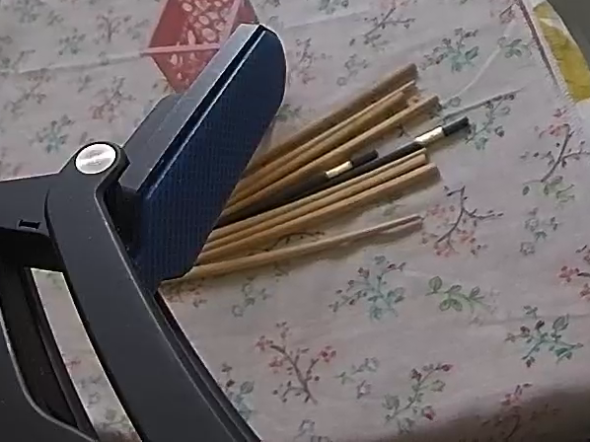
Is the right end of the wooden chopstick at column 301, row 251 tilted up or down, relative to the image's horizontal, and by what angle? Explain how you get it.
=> Ends: right column 422, row 217; left column 179, row 274
Result: 13° up
